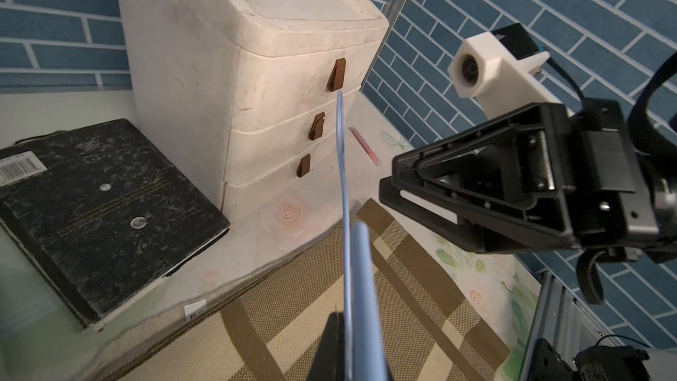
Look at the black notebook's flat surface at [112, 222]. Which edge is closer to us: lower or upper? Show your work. Normal (right, down, forward): [0.38, -0.58, -0.72]
Result: Lower.
